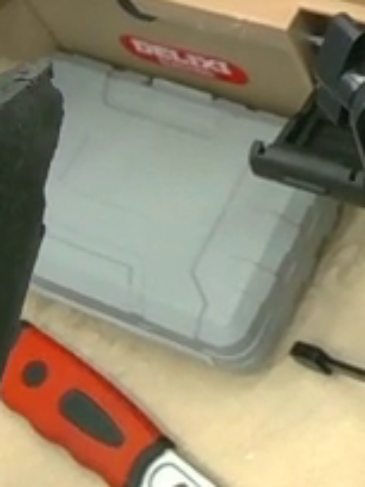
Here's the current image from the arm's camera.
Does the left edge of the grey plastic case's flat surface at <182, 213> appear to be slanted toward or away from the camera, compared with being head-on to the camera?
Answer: Away.
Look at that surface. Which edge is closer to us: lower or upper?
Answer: Lower.
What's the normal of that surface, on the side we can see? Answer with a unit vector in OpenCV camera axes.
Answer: x=-0.33, y=-0.41, z=-0.85
